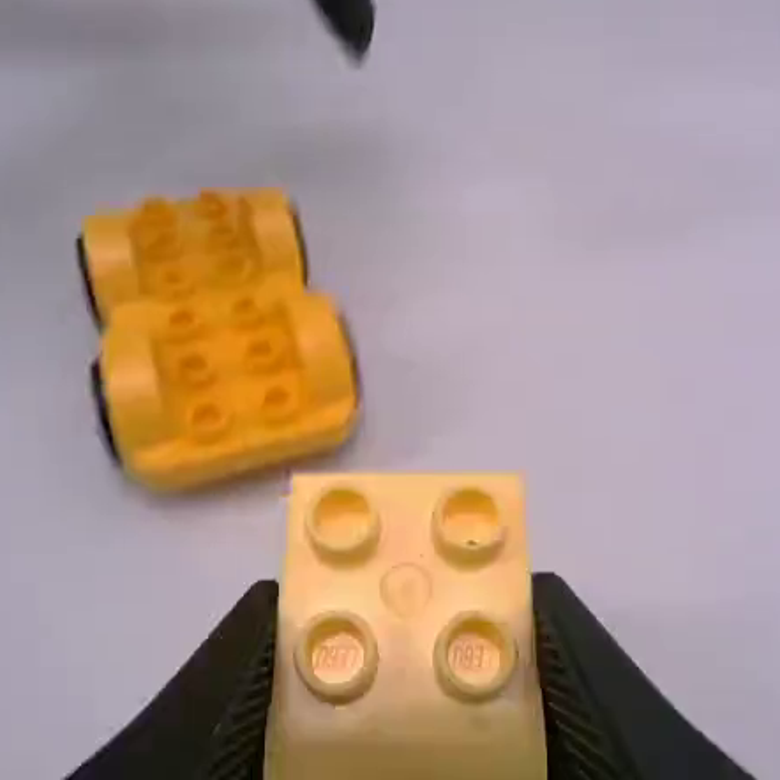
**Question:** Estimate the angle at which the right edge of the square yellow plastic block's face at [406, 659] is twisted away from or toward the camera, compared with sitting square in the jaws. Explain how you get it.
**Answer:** Normal (right, down, forward): (-0.01, -0.50, -0.86)
Line between the fingertips: (1.00, -0.01, -0.04)
Result: 2 degrees away

